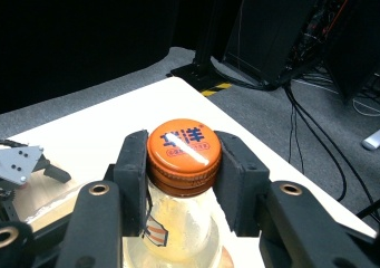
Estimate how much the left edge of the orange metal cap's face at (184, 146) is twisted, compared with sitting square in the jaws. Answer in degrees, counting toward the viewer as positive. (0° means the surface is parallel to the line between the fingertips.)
0
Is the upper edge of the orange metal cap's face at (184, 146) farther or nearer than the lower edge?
farther
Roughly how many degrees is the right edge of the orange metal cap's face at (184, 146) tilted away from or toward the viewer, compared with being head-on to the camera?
away from the viewer by 6°
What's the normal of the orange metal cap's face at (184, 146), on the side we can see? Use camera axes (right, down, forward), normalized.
x=0.09, y=-0.69, z=-0.71
